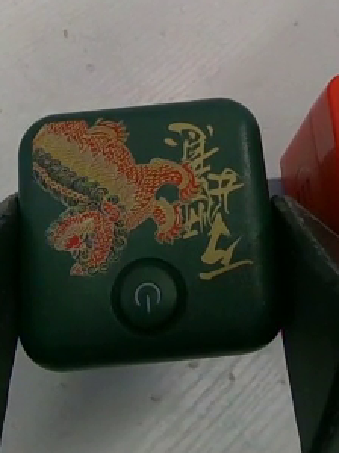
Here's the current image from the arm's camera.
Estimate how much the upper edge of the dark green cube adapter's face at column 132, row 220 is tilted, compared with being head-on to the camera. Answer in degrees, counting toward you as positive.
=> -5
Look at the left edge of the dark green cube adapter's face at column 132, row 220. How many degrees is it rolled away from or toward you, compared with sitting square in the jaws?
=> 1 deg away from me.
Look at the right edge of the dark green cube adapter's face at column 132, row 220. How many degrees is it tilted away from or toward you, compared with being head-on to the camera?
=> 5 deg toward me.
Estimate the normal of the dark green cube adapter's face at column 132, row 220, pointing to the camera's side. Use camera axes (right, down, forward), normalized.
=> (-0.03, -0.08, -1.00)
